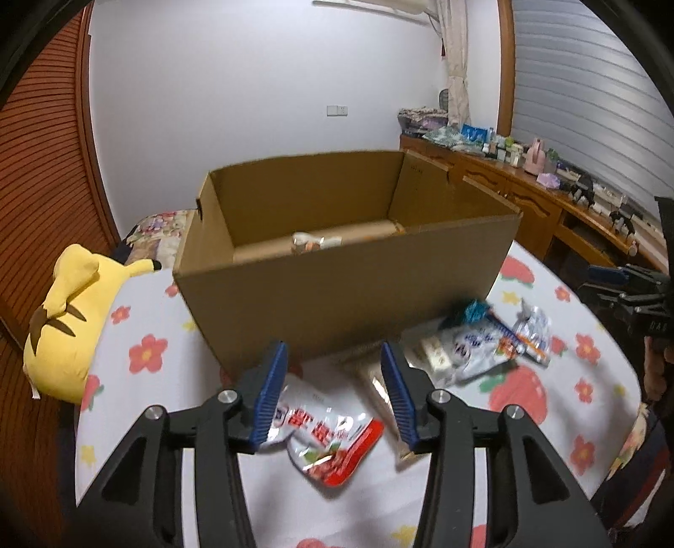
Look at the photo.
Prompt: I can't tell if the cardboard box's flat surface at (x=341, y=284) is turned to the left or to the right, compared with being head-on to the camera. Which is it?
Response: Right.

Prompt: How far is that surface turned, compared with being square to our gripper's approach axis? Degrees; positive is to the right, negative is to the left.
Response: 21

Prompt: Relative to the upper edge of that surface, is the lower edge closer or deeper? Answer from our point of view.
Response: Deeper.

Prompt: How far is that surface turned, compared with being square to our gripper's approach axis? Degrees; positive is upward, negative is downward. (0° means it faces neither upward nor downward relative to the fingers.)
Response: -28

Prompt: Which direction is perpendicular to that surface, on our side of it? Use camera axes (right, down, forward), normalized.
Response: x=0.34, y=0.63, z=-0.70

